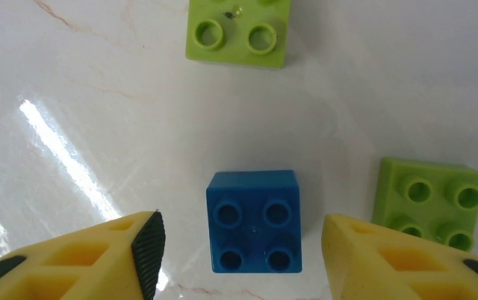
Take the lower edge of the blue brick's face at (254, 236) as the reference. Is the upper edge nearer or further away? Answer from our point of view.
nearer

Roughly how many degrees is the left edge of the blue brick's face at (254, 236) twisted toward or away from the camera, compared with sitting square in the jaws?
away by 4°

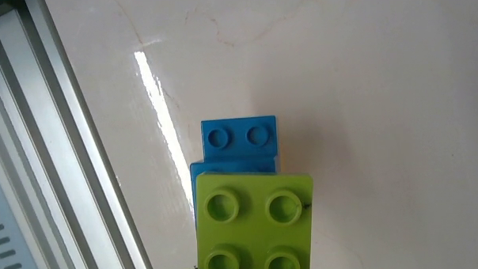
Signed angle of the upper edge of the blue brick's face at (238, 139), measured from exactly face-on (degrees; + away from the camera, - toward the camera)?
-6

